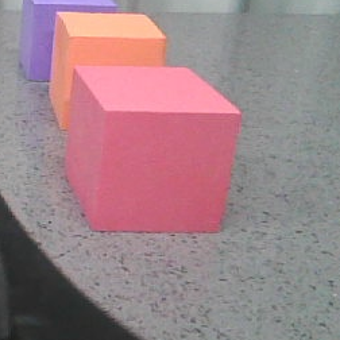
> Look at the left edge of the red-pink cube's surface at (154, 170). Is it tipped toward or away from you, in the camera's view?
toward me
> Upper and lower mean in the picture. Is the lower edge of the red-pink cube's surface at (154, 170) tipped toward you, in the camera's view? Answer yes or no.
no
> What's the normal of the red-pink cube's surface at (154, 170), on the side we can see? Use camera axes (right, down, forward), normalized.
x=0.31, y=0.46, z=-0.83
